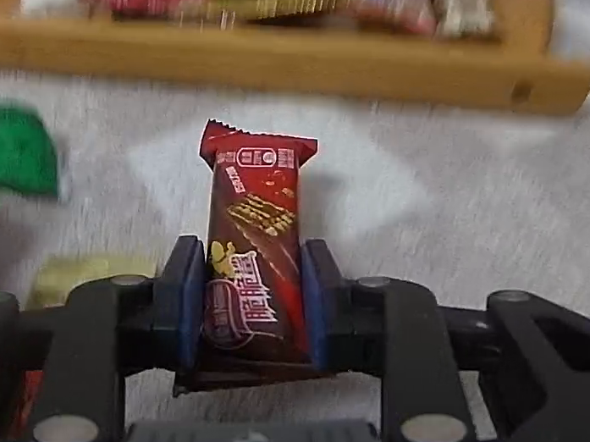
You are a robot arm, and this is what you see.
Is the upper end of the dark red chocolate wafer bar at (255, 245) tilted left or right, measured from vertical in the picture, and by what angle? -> 1 deg right
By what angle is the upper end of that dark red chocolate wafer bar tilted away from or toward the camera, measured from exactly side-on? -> 46 deg away from the camera
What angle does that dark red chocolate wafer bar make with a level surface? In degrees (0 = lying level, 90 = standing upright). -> 4 deg
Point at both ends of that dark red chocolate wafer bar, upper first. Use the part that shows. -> (258, 122) and (253, 367)
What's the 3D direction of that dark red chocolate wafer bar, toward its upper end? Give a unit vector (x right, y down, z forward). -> x=-0.03, y=-0.69, z=0.72
